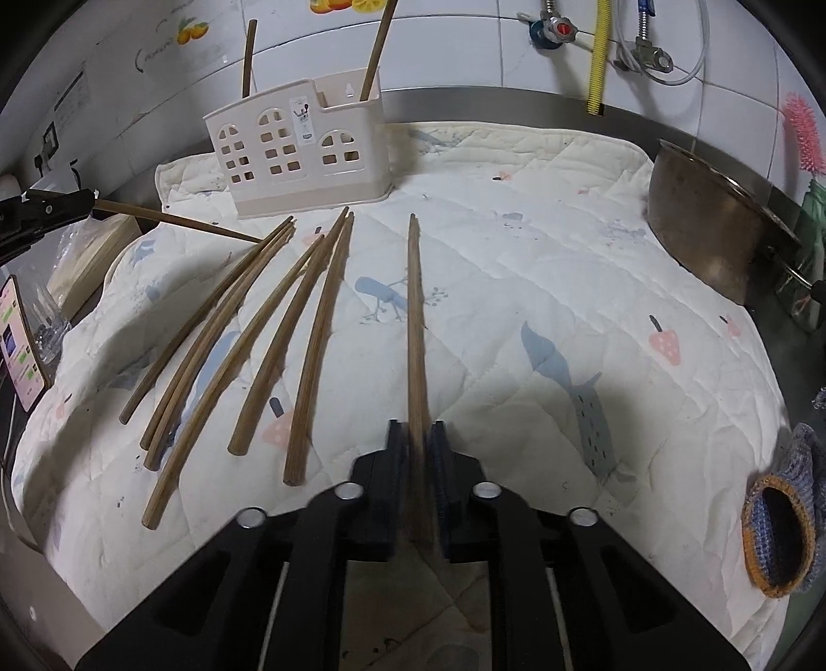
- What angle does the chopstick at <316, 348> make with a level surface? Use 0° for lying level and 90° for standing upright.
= 1°
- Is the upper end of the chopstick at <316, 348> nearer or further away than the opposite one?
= further away
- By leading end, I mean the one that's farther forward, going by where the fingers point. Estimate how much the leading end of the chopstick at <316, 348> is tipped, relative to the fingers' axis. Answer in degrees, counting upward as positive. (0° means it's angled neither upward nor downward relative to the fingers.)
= 35
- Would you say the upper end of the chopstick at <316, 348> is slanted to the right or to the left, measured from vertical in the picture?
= to the right
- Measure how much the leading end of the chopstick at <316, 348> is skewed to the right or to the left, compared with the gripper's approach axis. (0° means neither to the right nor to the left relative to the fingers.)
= to the left by 1°
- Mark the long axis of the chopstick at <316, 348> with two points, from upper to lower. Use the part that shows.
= <353, 213> and <291, 485>
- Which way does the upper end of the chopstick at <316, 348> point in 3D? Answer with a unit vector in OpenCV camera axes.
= (-0.02, -0.73, 0.68)
